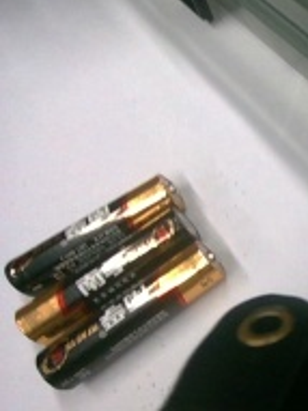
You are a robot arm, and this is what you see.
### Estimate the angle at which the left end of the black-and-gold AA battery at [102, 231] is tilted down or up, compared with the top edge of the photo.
Down by 33 degrees

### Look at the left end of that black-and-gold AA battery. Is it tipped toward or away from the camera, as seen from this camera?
Away

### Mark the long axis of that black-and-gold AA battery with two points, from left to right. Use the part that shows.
[16, 287] and [172, 185]

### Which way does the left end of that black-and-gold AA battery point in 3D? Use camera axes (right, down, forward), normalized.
x=-0.78, y=0.59, z=0.21

